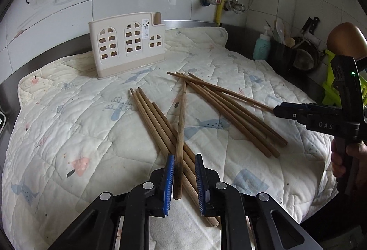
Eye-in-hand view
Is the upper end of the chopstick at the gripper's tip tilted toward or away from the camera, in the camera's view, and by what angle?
50 degrees away

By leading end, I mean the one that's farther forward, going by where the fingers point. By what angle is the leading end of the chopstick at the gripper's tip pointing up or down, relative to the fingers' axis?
27 degrees up

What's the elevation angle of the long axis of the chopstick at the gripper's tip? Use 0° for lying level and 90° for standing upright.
2 degrees

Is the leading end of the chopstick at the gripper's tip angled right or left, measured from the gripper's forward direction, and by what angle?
2 degrees right

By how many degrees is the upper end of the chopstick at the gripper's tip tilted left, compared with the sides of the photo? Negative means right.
-4

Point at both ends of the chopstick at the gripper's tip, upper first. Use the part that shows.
184,80 and 176,199

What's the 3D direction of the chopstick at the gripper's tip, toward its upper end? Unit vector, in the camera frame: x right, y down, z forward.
[0.04, -0.68, 0.73]

